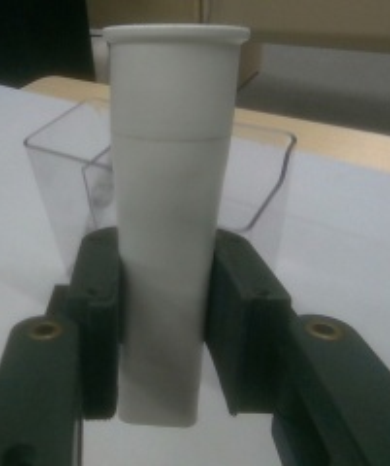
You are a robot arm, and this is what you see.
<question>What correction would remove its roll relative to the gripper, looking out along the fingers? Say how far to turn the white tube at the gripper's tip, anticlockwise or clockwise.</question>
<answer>turn it anticlockwise by 1 degree</answer>
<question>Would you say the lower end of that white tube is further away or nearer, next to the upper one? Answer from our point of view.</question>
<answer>further away</answer>
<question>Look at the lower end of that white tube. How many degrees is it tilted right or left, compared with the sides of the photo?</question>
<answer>left by 4 degrees</answer>
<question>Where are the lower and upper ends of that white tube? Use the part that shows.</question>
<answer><155, 424> and <183, 25></answer>
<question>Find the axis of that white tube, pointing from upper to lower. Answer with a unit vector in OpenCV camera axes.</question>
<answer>(-0.08, 0.93, 0.37)</answer>
